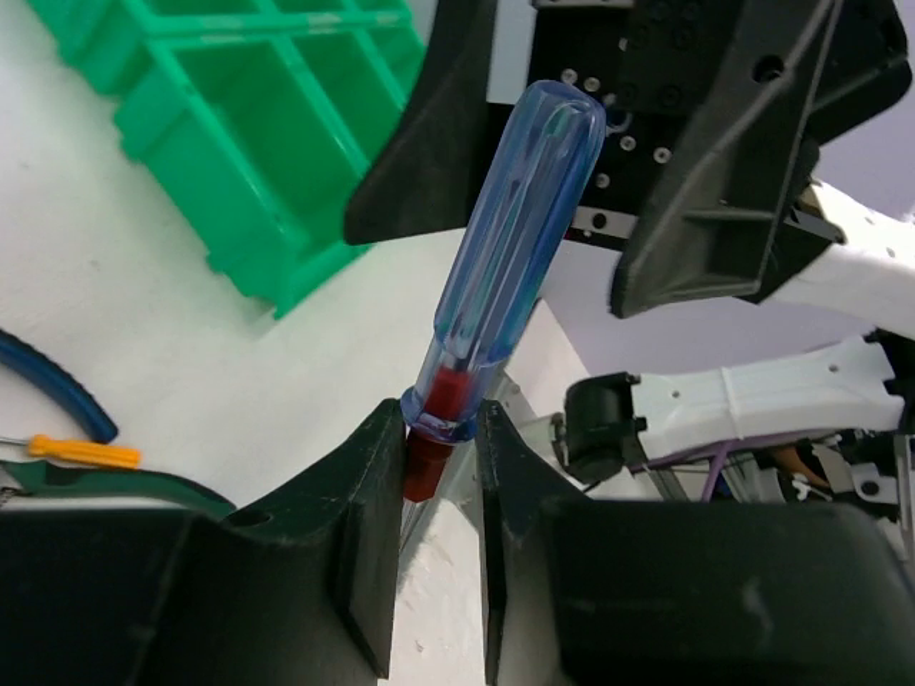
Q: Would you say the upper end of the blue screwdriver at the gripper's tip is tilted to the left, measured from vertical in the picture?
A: No
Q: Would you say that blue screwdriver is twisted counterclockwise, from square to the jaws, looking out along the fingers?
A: No
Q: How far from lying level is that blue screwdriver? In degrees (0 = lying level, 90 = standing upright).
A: 47°
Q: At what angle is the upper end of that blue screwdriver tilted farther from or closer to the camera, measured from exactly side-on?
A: Closer to the camera by 11°
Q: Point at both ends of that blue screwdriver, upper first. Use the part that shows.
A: (580, 90) and (404, 498)
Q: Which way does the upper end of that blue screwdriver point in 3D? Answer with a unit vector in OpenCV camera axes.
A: [0.38, -0.89, -0.25]
